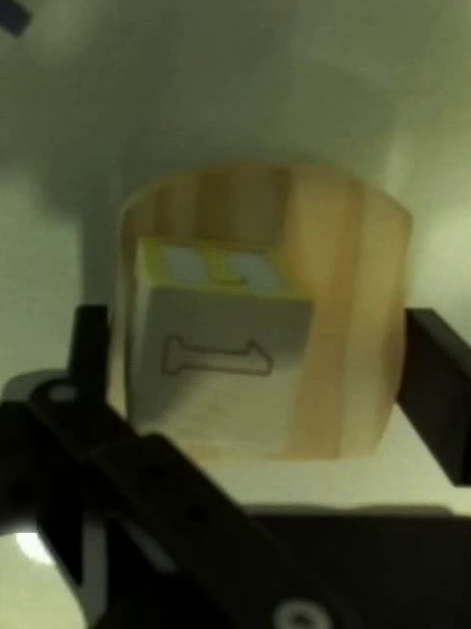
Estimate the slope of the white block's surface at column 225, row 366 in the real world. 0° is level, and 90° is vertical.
7 deg.
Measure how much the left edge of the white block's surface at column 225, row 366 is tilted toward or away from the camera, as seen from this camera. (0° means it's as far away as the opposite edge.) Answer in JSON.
{"direction": "toward", "degrees": 5}
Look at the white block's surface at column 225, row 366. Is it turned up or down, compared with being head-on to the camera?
Down.
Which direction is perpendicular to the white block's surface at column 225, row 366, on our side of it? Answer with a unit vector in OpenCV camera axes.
[0.09, 0.45, -0.89]
